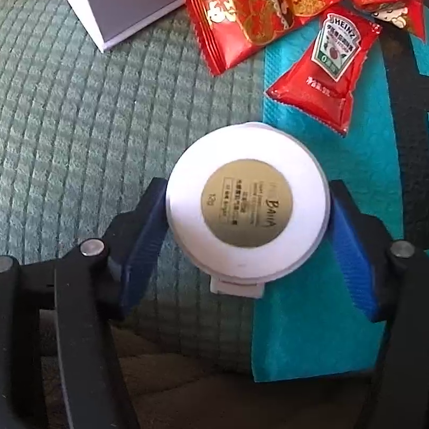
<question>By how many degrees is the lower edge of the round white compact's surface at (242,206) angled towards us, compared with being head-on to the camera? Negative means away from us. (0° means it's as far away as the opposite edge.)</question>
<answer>0</answer>
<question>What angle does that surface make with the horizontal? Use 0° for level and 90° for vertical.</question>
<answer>12°.</answer>
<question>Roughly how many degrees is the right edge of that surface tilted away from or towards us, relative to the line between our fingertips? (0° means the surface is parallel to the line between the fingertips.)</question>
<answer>Towards us by 3°.</answer>
